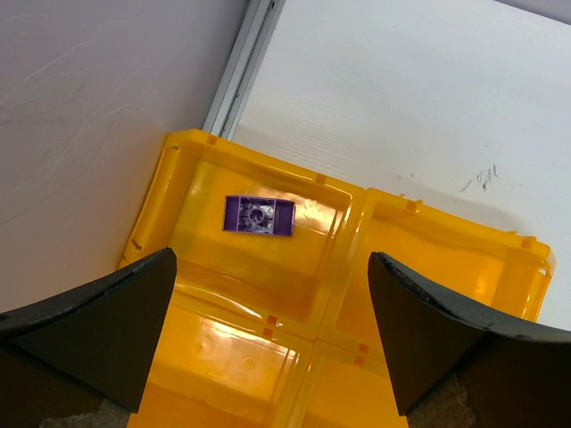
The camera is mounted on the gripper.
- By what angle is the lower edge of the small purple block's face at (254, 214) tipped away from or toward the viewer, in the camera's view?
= 2° toward.
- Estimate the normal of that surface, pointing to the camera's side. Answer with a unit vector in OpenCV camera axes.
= x=-0.05, y=-0.04, z=-1.00
